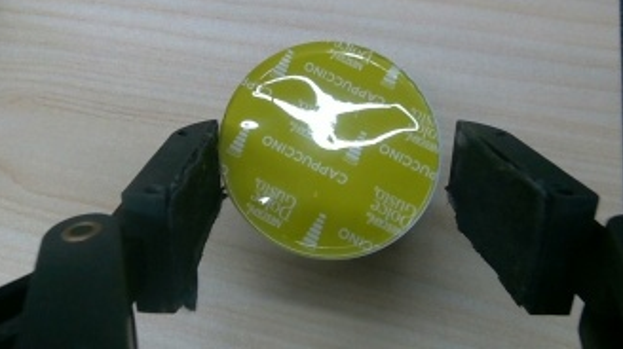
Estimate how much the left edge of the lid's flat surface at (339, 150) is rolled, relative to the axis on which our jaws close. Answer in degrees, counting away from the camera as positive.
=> 4
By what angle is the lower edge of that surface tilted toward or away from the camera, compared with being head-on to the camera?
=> Toward by 7 degrees.
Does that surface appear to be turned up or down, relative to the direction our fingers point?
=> Up.
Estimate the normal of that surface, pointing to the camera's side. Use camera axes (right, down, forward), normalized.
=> (-0.03, -0.07, -1.00)
